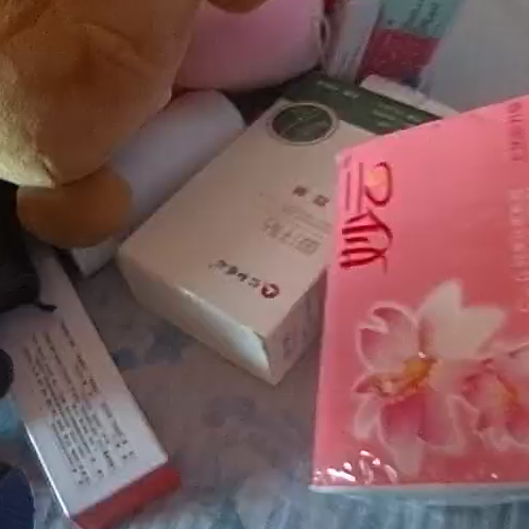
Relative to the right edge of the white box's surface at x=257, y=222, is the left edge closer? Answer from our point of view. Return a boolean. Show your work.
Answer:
Normal (right, down, forward): (-0.12, -0.62, -0.77)
Result: False
